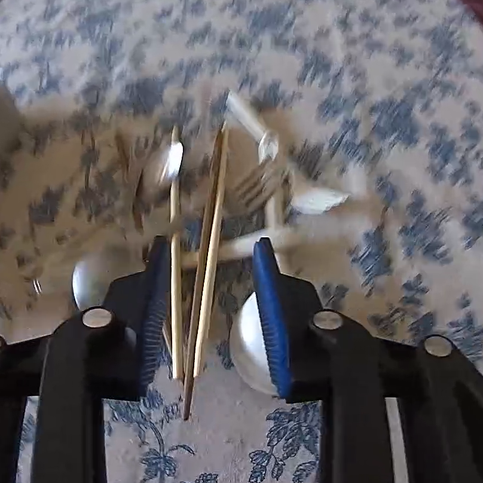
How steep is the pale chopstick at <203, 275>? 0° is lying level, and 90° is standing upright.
6°
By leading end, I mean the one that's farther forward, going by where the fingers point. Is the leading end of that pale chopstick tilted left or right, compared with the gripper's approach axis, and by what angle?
right by 7°
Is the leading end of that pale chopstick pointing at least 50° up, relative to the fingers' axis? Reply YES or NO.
NO
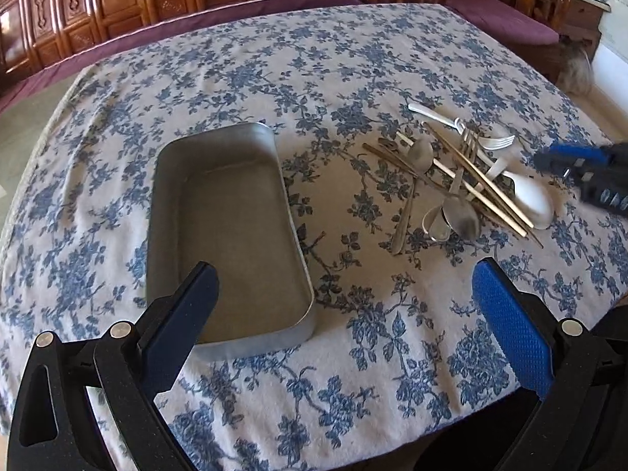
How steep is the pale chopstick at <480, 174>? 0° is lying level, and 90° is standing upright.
9°
